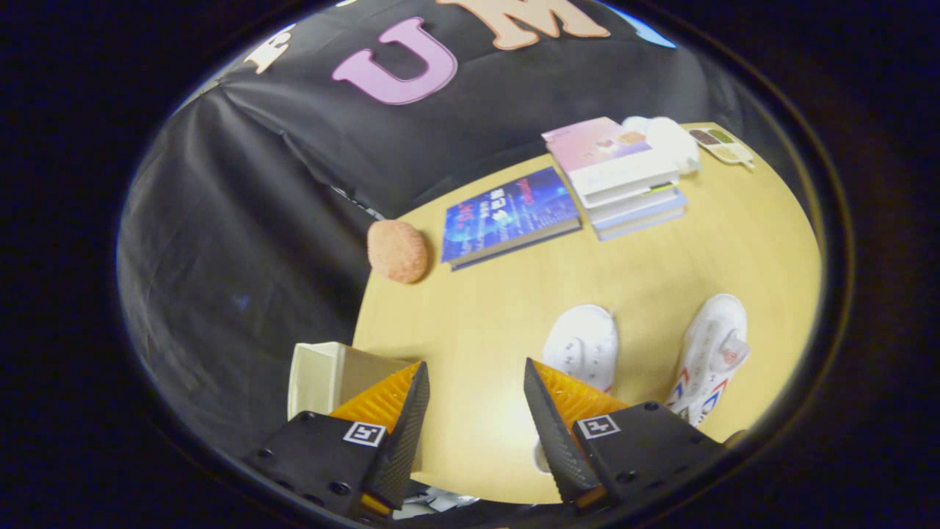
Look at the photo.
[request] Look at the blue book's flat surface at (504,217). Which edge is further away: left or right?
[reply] The left edge
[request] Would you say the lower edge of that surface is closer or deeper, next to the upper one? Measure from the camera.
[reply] Closer
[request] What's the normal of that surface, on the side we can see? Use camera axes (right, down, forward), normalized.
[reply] (-0.53, -0.49, -0.69)
